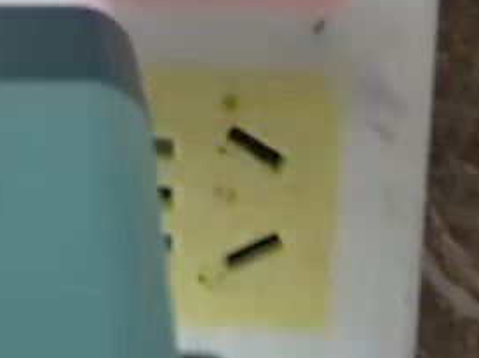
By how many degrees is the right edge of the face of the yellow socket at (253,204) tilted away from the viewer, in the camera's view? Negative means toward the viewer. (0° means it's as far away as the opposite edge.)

5

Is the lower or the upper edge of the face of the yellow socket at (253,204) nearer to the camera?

upper

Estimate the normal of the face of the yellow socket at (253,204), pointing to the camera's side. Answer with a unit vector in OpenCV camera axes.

(0.06, 0.49, -0.87)

